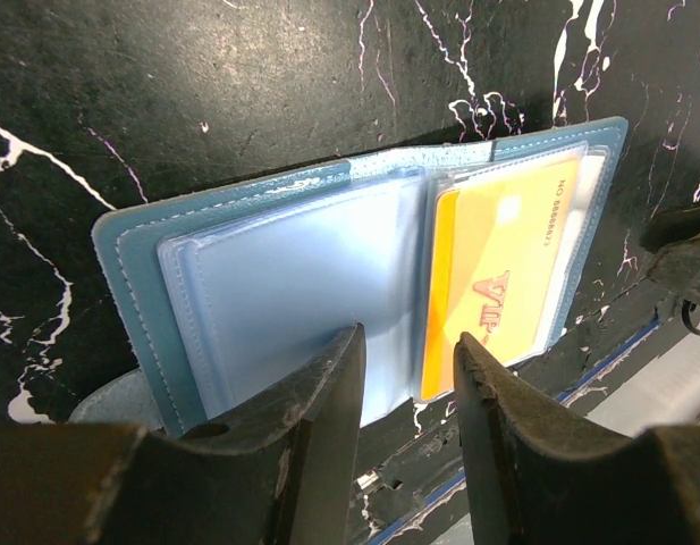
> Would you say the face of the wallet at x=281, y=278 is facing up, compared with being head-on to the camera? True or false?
false
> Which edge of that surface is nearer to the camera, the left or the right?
left
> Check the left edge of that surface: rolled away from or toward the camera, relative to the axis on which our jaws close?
toward
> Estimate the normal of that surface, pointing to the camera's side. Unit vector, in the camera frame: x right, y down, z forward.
[0.52, 0.46, -0.72]
